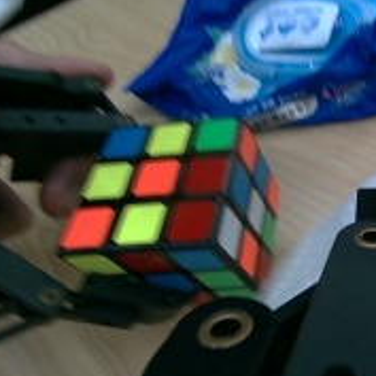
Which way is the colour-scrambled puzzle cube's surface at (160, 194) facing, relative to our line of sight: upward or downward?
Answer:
upward
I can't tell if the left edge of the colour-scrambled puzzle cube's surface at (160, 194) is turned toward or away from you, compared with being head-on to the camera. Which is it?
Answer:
away from me
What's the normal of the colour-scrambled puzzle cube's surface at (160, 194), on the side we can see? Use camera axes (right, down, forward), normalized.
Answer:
x=-0.40, y=-0.54, z=-0.75
